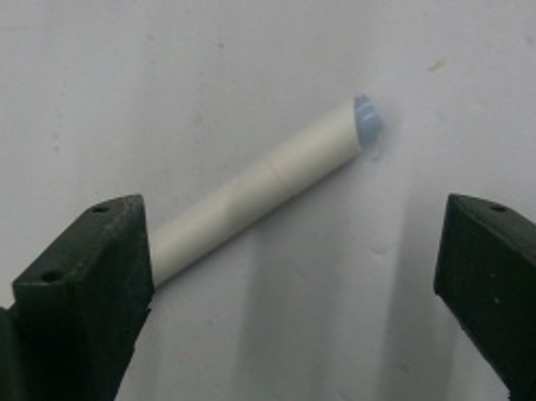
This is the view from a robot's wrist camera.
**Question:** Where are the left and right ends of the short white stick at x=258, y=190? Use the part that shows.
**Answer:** x=143, y=268 and x=377, y=110

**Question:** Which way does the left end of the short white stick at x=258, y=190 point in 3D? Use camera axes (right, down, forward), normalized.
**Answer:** [-0.83, 0.55, 0.11]

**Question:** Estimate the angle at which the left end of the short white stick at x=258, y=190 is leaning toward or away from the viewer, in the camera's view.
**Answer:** away from the viewer by 7 degrees

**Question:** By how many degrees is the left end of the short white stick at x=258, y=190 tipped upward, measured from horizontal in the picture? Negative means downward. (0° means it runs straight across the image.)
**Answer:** -34

